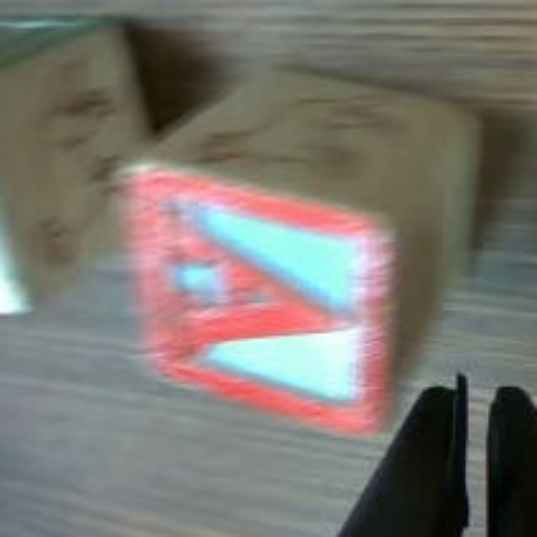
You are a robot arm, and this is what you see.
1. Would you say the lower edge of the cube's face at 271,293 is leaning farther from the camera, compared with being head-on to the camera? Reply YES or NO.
YES
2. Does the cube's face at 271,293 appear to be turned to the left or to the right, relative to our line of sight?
left
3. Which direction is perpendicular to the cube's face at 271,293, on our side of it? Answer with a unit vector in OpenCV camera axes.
(-0.47, 0.48, -0.74)
